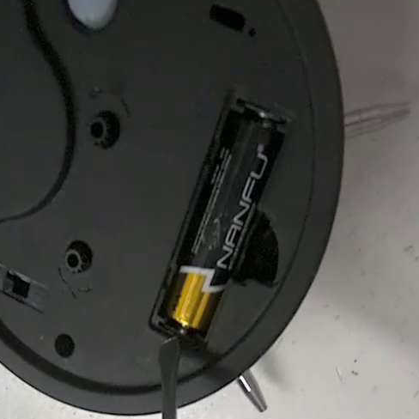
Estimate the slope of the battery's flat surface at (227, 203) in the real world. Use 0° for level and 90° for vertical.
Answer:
0°
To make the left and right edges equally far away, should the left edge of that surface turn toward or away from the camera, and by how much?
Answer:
turn it toward the camera by 6°
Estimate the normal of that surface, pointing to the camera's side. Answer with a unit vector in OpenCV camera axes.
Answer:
(-0.13, -0.03, -0.99)
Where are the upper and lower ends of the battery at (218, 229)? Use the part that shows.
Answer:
(260, 109) and (183, 334)
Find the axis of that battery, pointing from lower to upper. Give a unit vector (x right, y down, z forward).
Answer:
(0.34, -0.94, -0.02)
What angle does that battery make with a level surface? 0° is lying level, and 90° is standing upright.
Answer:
0°
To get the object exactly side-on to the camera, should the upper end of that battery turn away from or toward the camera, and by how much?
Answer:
turn it away from the camera by 2°
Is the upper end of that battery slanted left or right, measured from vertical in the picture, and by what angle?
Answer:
right by 19°
